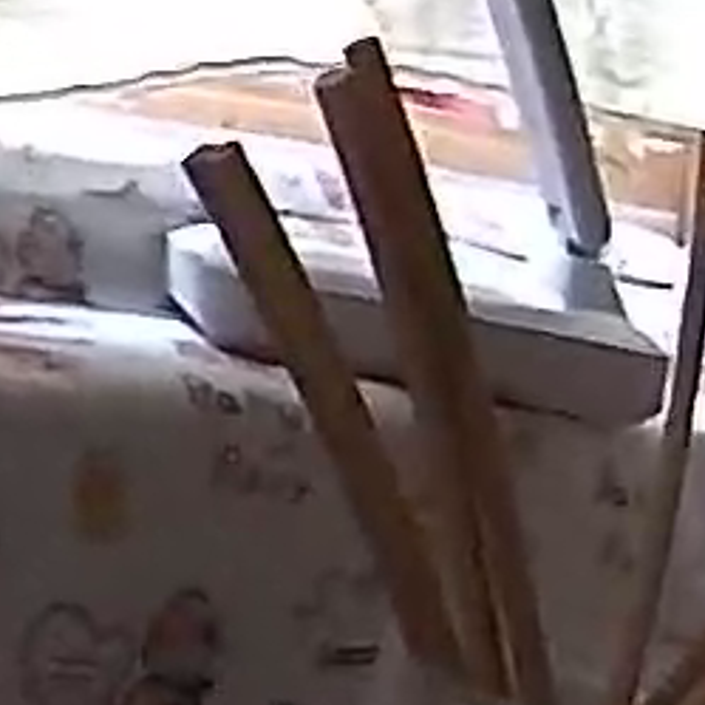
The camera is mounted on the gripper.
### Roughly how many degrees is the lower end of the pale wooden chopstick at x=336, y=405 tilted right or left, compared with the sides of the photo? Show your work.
Ends: lower x=448, y=676; upper x=204, y=143
Result: Right by 25°.

